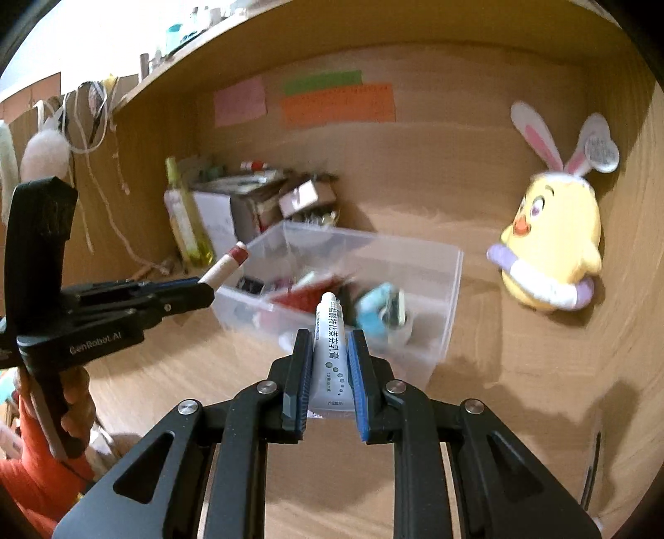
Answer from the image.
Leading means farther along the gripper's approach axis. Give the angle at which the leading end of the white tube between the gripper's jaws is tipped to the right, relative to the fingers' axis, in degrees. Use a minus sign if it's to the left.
0
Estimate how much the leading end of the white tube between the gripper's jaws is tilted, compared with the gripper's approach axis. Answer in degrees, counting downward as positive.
-15
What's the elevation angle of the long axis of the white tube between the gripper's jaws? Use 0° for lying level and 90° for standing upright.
4 degrees
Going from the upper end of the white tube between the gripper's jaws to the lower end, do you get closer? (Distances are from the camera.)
Yes
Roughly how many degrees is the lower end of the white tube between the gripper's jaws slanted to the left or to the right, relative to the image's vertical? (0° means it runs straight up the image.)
To the right by 1 degree
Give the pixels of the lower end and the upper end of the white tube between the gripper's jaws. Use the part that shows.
(331, 417) and (328, 292)
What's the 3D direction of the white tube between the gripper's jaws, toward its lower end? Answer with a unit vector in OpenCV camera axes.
x=0.02, y=0.48, z=-0.88
